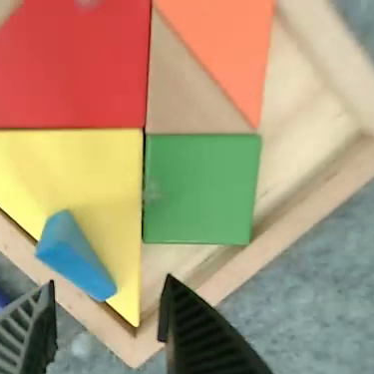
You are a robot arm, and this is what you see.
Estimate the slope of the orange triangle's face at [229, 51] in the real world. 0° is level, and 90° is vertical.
3°
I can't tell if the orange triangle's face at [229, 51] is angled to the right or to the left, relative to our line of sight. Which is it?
To the right
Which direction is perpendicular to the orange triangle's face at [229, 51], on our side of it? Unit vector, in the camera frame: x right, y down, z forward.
(0.17, 0.24, -0.95)
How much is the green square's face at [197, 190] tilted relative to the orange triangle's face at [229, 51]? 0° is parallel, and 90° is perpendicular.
1°
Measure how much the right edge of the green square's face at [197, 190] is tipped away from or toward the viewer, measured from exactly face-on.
Away from the viewer by 11°
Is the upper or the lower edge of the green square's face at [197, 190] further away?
The lower edge
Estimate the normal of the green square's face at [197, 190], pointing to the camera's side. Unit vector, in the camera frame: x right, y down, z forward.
(0.16, 0.24, -0.96)
